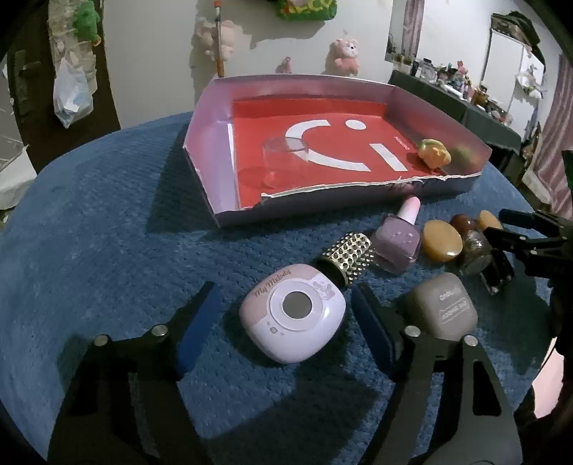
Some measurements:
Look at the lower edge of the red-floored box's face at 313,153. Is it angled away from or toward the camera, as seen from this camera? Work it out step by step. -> Normal (right, down, forward): (0.05, -0.64, -0.77)
Result: Toward the camera.
